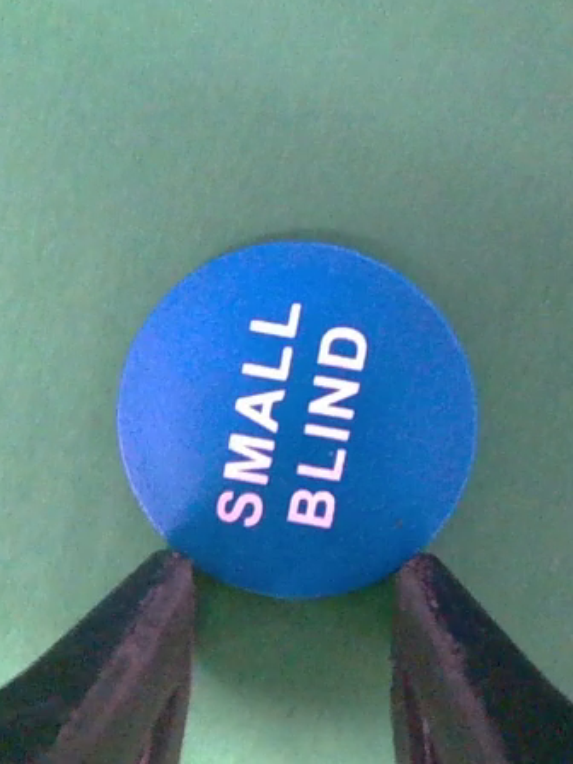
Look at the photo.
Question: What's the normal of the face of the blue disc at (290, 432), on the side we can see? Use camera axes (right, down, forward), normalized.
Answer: (-0.02, 0.10, -0.99)

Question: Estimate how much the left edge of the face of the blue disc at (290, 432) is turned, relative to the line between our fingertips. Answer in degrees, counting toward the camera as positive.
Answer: 0

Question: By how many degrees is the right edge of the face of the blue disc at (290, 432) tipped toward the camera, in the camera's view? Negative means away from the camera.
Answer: 1

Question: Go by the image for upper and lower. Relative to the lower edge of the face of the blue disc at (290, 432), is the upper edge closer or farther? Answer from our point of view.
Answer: Closer

